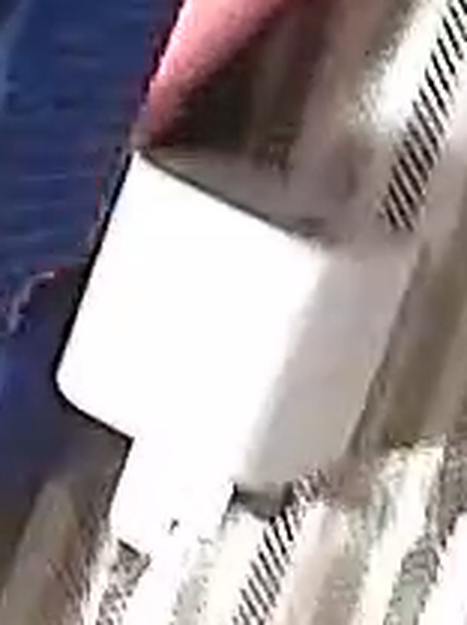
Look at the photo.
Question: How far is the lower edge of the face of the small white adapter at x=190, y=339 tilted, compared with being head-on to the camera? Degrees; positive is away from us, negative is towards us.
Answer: 8

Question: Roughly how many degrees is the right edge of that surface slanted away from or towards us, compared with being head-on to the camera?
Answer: towards by 25 degrees

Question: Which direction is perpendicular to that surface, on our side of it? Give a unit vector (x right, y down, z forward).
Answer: [-0.39, 0.12, -0.91]

